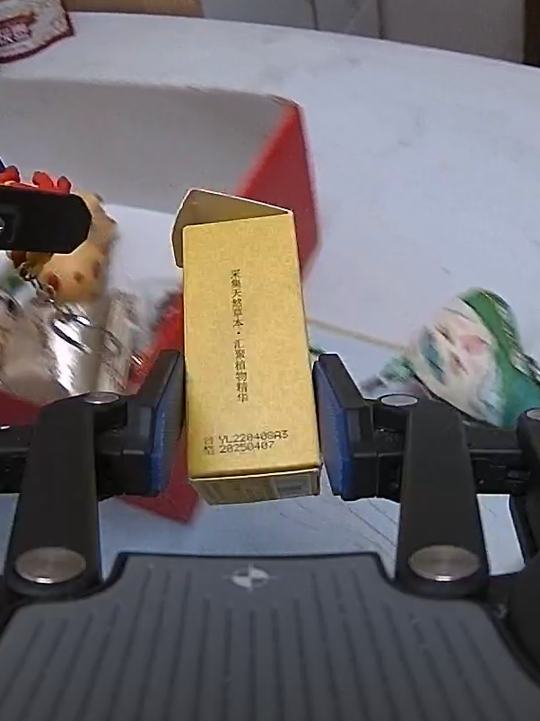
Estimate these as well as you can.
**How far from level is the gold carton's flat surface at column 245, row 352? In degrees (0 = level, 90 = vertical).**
9 degrees

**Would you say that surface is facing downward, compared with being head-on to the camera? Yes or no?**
no

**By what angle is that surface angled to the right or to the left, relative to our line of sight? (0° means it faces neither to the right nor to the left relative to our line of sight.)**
7 degrees left

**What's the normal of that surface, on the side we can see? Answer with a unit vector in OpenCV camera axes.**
x=-0.08, y=-0.43, z=-0.90

